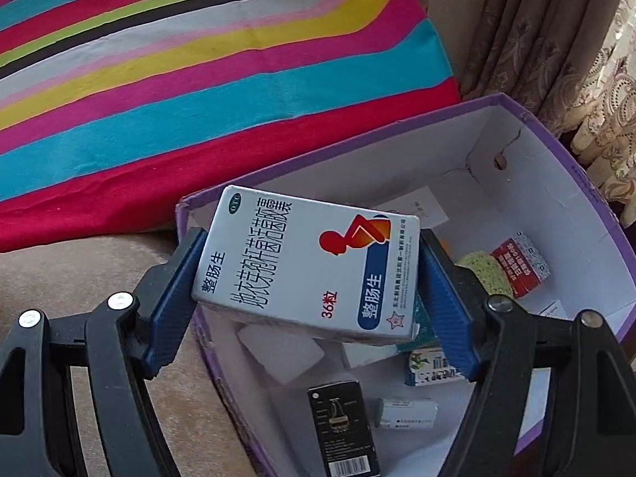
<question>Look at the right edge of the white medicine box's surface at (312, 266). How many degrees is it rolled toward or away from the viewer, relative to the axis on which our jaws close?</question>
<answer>1° away</answer>
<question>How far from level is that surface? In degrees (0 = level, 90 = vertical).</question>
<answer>4°</answer>
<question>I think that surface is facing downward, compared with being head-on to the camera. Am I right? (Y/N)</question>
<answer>N</answer>
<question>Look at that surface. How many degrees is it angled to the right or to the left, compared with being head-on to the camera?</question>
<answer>2° right</answer>
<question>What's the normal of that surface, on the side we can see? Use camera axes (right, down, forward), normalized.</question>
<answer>(0.05, -0.36, -0.93)</answer>
